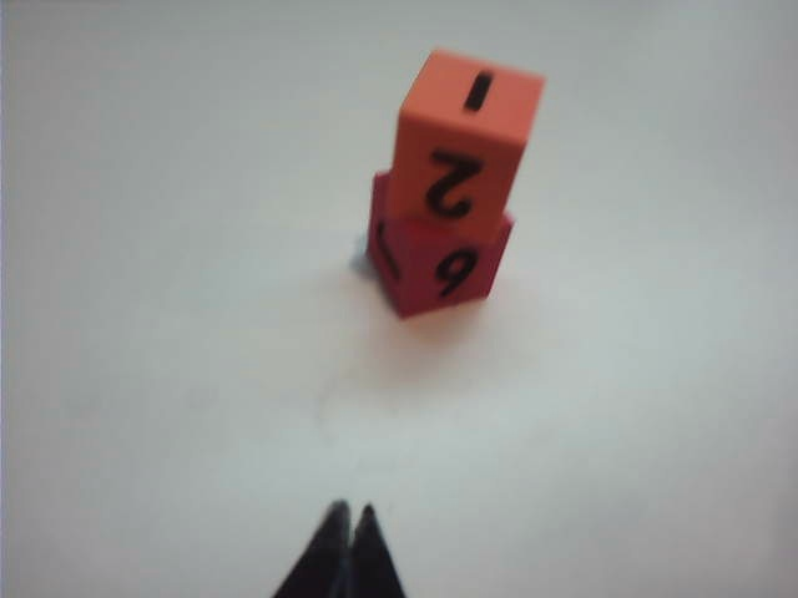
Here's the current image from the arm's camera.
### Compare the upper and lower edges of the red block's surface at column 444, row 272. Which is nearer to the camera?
The upper edge.

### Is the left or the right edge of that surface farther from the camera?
The right edge.

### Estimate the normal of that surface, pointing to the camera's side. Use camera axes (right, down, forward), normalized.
[0.29, 0.74, -0.61]

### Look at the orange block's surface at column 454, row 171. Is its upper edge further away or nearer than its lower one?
Nearer.

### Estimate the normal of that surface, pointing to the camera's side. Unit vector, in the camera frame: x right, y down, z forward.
[-0.26, 0.72, -0.64]

